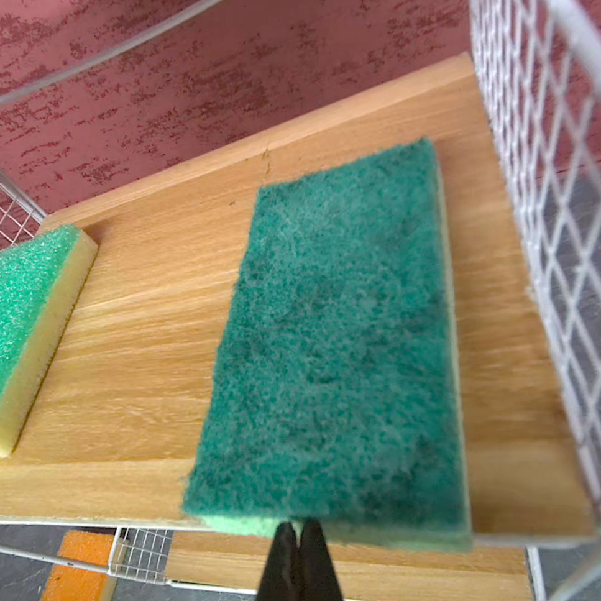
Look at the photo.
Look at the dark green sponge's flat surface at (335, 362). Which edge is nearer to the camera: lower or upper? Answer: the lower edge
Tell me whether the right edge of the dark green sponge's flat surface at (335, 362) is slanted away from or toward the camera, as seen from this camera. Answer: toward the camera
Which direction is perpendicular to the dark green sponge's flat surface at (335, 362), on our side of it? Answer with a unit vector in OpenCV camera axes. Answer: x=-0.41, y=-0.57, z=-0.71
